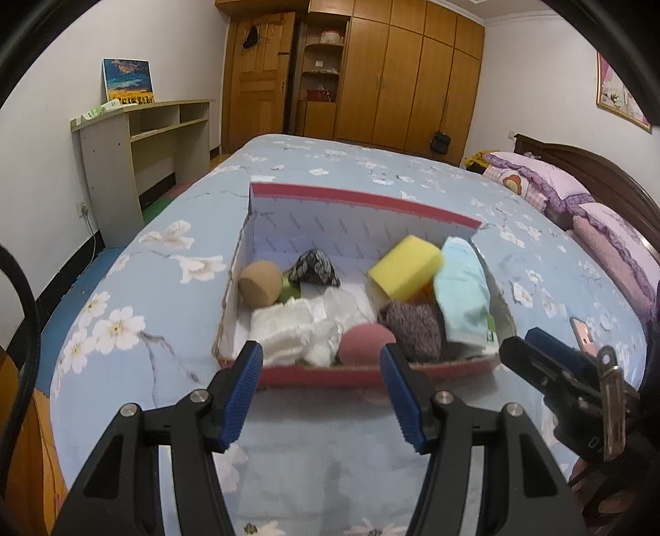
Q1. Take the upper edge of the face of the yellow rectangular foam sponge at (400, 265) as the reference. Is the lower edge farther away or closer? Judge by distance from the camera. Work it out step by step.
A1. Normal (right, down, forward): [-0.64, -0.56, -0.52]
Result: Closer

